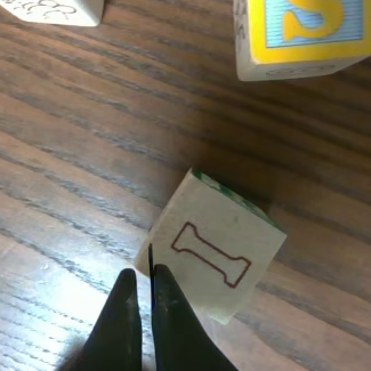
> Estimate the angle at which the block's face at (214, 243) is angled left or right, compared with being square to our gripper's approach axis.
left by 3 degrees
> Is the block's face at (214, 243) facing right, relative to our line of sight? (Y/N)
Y
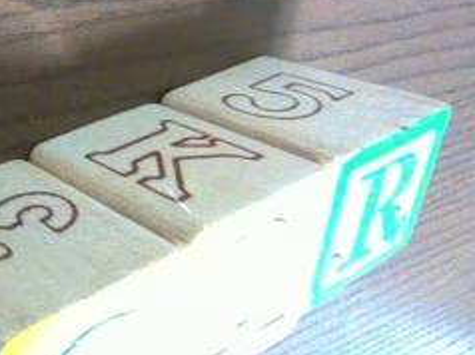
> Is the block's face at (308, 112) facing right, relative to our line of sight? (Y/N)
Y
